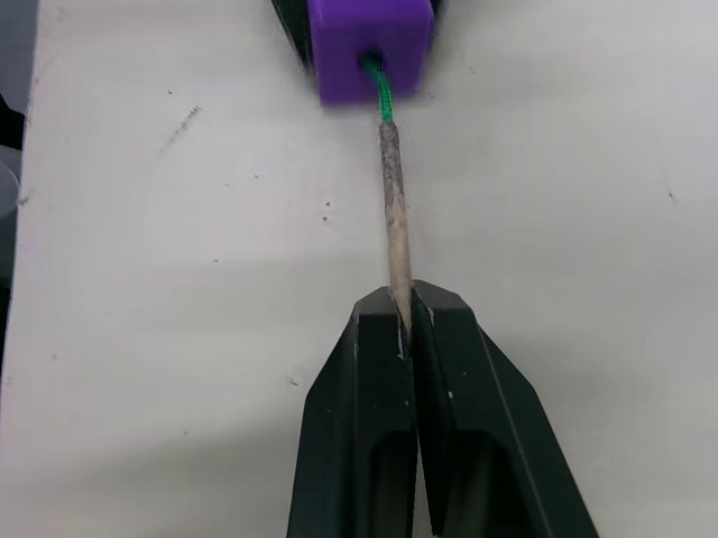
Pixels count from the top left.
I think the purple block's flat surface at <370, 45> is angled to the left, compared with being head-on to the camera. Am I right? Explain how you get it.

Normal (right, down, forward): [0.13, 0.93, -0.34]
Result: no

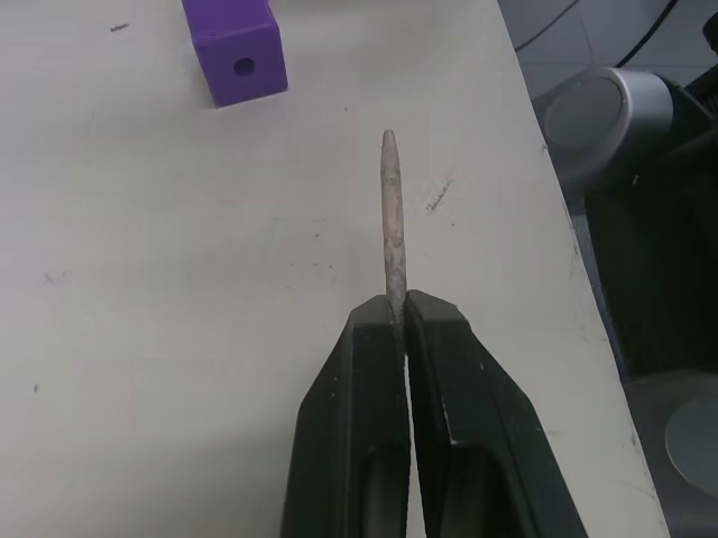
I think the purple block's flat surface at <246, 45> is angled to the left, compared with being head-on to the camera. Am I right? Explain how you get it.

Normal (right, down, forward): [0.33, 0.86, -0.38]
Result: no

